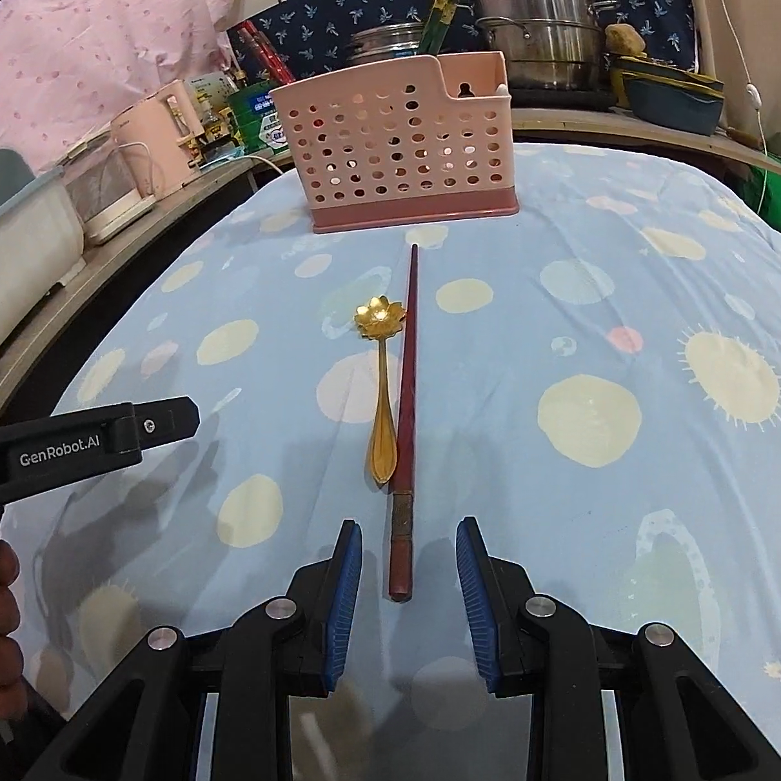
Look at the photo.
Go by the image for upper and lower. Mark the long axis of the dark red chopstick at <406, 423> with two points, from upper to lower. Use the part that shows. <415, 244> and <398, 602>
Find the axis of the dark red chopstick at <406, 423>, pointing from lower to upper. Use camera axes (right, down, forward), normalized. [0.06, -0.72, 0.69]
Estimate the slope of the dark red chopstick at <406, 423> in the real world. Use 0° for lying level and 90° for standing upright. 1°
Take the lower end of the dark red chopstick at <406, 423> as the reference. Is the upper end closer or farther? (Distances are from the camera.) farther
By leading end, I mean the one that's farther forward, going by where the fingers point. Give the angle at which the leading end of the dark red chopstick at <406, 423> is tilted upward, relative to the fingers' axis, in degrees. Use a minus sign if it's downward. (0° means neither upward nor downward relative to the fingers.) 37
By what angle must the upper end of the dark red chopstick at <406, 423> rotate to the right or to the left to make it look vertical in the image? turn it to the left by 3°
